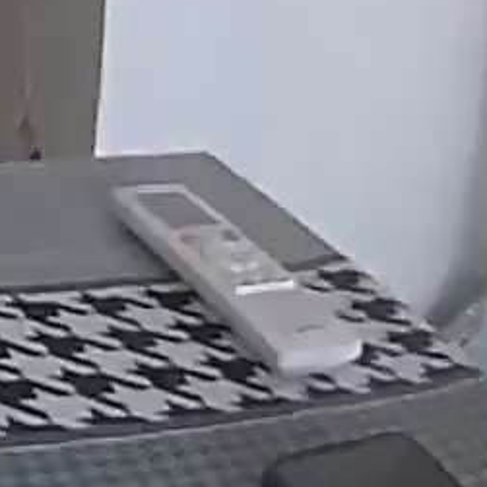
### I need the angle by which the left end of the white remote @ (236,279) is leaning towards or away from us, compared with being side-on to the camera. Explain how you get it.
Ends: left (124,179); right (343,382)
Axis, right to left (right, down, forward): [-0.52, -0.40, 0.75]
Result: 49° away

